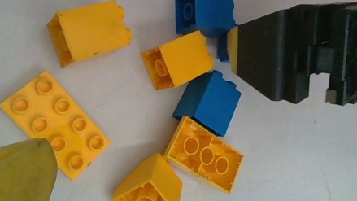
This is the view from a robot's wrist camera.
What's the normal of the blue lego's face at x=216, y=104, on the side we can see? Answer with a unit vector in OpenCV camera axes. x=0.48, y=-0.02, z=-0.87
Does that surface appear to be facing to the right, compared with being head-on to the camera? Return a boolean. True
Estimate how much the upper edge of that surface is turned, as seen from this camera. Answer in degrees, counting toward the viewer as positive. -1
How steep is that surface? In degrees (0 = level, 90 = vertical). 2°.
